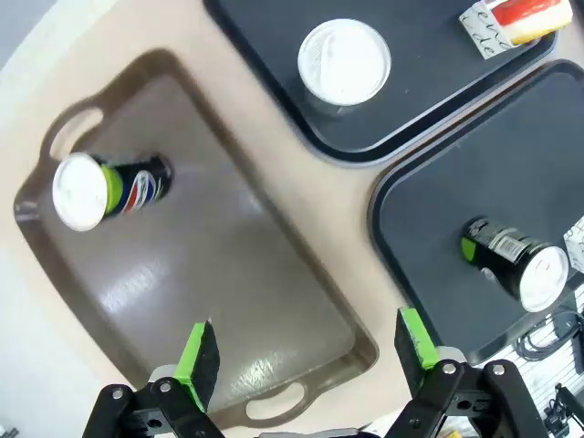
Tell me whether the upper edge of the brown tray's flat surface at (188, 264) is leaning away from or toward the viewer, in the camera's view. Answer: Toward the viewer
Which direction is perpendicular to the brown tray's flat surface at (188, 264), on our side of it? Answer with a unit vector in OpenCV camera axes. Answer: (-0.05, 0.22, -0.97)
